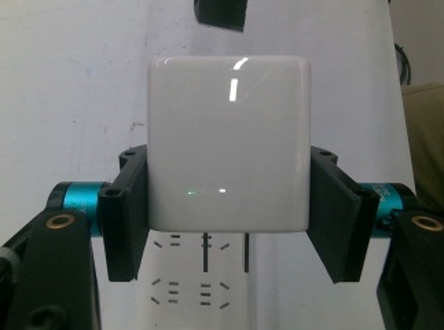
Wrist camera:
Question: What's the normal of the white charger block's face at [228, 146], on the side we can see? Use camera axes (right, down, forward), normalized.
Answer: (0.03, 0.06, -1.00)

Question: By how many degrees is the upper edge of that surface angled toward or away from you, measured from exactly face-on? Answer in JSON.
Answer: {"direction": "none", "degrees": 0}

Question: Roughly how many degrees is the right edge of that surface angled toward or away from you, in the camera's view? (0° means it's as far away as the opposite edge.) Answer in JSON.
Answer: {"direction": "away", "degrees": 3}

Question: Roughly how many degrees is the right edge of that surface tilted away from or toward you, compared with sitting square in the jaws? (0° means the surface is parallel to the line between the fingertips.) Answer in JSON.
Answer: {"direction": "toward", "degrees": 3}

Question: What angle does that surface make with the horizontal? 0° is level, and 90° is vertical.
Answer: 21°.

